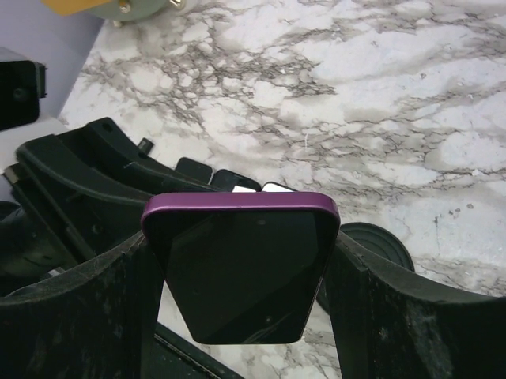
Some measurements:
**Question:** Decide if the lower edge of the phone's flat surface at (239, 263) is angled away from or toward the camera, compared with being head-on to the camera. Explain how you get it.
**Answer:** Normal (right, down, forward): [0.01, 0.69, -0.73]
Result: Away.

